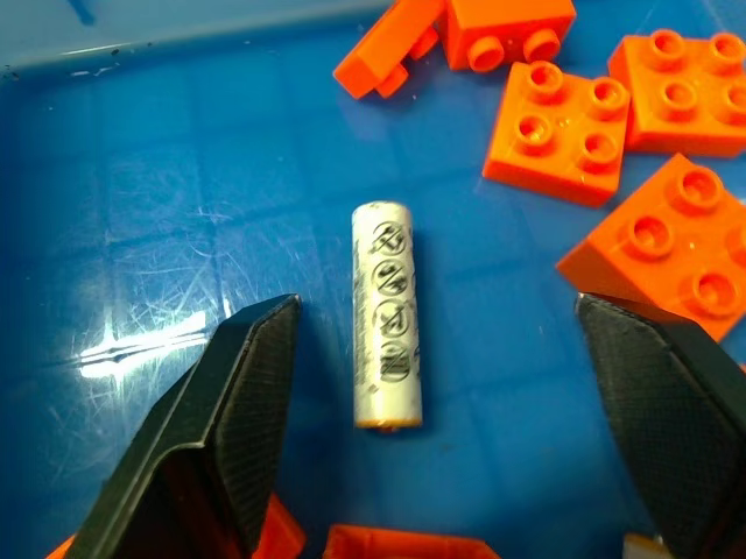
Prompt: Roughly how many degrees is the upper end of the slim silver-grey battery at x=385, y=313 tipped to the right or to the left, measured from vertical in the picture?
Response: 3° left

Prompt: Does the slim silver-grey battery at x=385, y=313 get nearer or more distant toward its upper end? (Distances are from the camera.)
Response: More distant

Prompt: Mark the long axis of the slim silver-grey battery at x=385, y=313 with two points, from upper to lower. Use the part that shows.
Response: x=378, y=201 and x=392, y=428

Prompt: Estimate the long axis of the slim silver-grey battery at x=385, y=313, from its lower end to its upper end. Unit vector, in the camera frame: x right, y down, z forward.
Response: x=-0.05, y=-0.96, z=0.29

